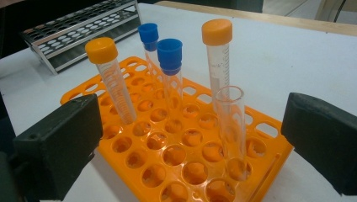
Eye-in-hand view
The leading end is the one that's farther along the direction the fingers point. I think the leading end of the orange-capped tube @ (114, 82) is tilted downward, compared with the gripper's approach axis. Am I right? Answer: yes
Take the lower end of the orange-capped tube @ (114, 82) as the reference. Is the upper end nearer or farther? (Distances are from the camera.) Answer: nearer
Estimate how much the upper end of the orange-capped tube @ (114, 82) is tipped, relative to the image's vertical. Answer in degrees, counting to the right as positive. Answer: -22
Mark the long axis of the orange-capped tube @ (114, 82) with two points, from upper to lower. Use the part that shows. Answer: (96, 38) and (130, 123)
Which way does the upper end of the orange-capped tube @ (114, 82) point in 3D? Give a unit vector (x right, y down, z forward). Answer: [-0.05, -0.69, -0.72]
